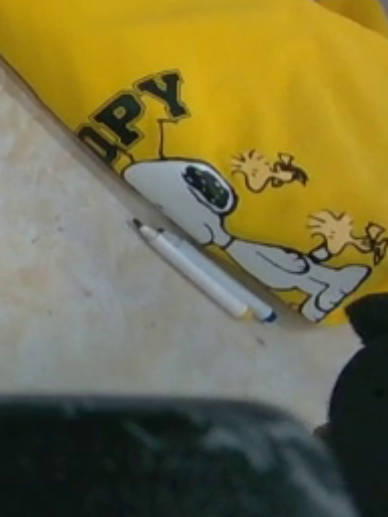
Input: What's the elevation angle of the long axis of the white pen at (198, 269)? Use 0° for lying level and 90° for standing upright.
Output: 3 deg
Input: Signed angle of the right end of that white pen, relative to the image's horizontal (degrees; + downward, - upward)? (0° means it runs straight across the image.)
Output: 38
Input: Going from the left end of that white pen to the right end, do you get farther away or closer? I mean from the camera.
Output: Farther away
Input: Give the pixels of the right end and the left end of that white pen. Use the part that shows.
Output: (269, 324) and (134, 219)
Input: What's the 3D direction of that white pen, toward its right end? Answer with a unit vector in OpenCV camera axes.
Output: [0.72, 0.62, 0.31]
